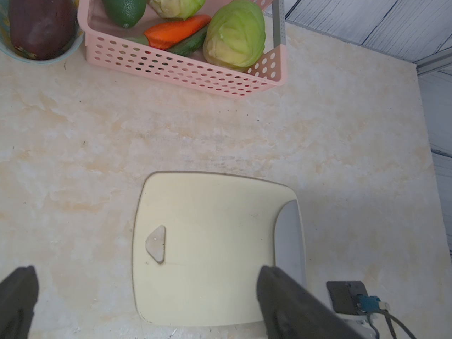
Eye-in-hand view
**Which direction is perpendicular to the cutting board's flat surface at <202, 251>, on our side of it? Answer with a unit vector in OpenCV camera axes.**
[0.60, -0.07, -0.80]

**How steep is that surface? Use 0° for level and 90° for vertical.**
1 degree.

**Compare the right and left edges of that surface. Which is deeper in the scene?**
Right.

